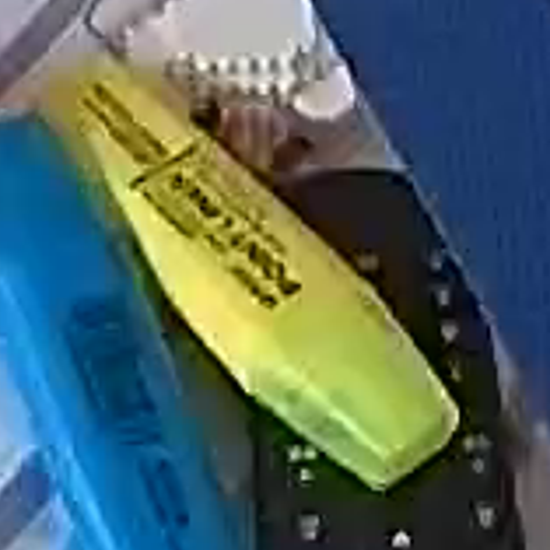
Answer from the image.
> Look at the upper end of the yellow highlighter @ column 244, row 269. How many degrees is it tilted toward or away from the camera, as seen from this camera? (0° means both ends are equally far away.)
29° away
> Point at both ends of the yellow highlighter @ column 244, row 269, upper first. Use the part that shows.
column 67, row 63 and column 419, row 472
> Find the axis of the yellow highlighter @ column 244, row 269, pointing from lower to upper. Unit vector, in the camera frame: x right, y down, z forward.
(-0.58, -0.67, 0.46)
